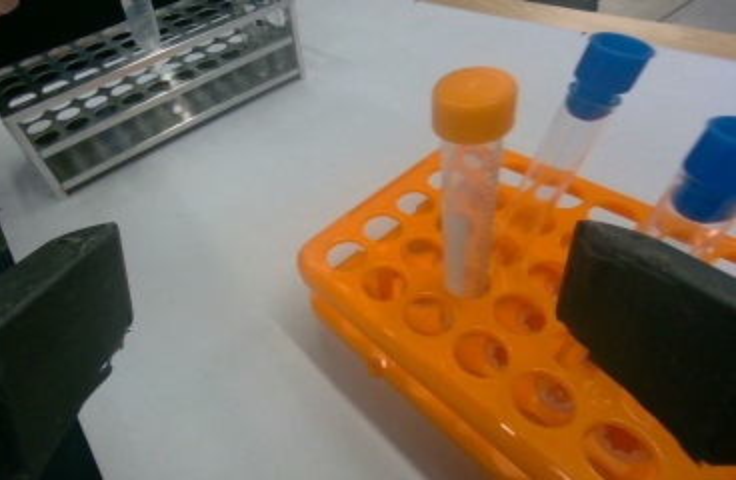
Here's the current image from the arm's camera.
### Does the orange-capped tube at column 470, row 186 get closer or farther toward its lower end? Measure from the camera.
Farther.

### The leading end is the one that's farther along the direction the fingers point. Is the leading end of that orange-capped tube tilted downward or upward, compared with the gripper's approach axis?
Down.

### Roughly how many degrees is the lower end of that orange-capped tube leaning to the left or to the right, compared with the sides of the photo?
2 degrees left.

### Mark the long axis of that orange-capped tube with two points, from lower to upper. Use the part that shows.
column 466, row 297 and column 475, row 67

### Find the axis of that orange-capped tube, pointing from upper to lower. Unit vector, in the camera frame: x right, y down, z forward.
[0.14, 0.65, 0.75]

